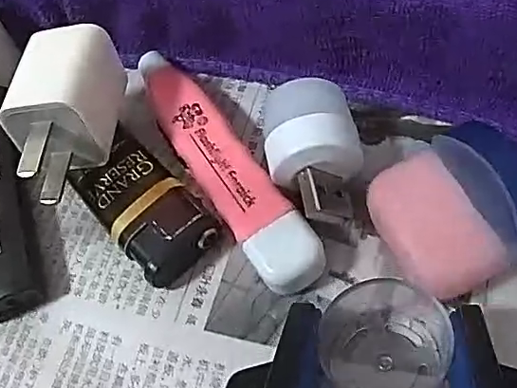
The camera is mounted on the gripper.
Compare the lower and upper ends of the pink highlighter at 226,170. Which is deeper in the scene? The upper end.
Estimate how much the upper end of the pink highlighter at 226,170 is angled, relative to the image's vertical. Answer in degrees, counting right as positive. -35
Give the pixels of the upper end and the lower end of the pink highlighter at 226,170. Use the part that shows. 146,53 and 311,285
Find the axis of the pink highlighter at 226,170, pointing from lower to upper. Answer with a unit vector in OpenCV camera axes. [-0.51, -0.68, 0.53]
